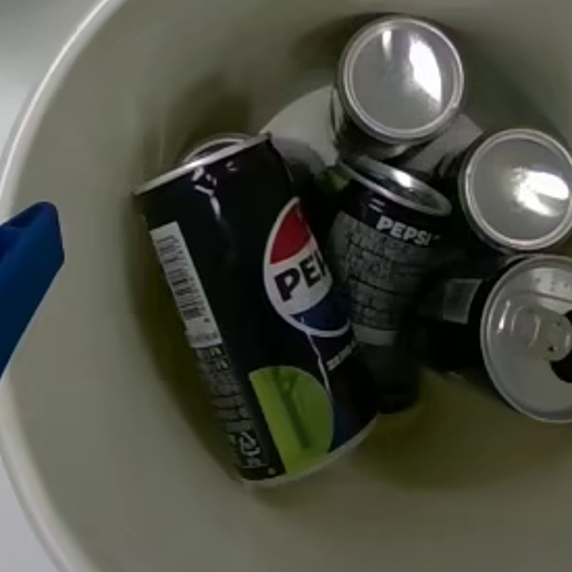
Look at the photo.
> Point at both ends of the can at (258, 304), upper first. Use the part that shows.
(202, 156) and (319, 467)
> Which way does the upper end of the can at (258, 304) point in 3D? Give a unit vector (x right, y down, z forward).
[-0.38, -0.92, -0.11]
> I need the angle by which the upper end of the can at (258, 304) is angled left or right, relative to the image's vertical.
20° left
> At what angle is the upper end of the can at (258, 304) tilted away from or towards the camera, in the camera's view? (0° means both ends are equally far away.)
7° towards the camera
